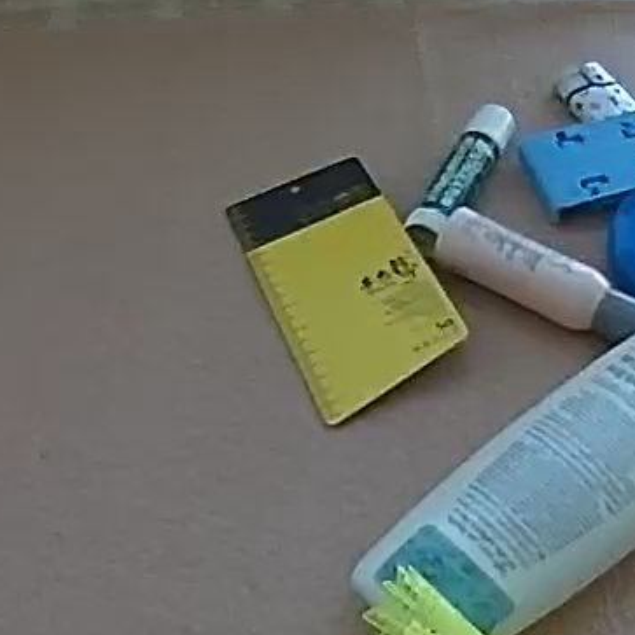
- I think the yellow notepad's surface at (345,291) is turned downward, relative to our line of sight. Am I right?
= no
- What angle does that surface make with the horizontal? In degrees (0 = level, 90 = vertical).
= 12°
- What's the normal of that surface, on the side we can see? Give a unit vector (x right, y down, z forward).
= [-0.23, -0.59, -0.77]
